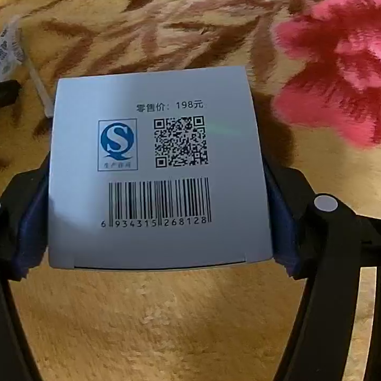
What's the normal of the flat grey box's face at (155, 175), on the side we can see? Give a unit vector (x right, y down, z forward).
[0.03, -0.10, -1.00]
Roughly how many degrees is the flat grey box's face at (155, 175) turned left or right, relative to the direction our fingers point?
Left by 5 degrees
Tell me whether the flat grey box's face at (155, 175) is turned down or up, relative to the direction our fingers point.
Up
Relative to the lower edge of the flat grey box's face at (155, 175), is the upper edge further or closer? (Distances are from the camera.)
Further
